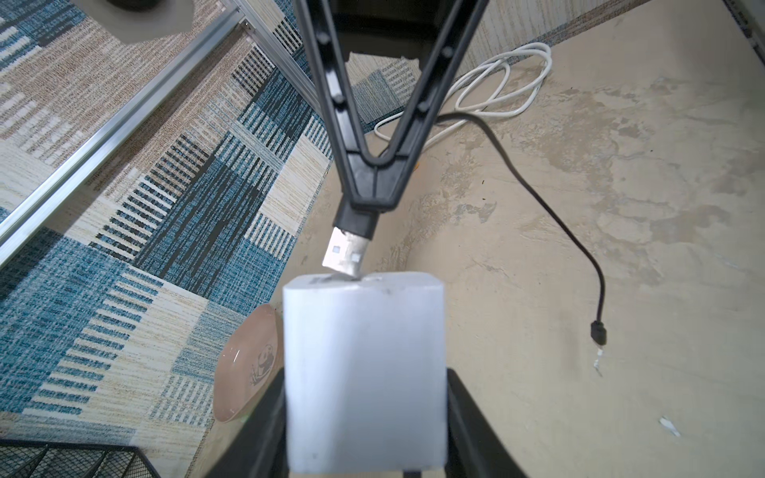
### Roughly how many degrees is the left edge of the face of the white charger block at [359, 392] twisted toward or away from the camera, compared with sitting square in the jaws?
toward by 5°

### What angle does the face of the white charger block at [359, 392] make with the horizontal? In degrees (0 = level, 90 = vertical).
56°

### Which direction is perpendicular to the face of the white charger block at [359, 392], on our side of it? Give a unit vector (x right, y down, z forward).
x=0.14, y=-0.01, z=-0.99

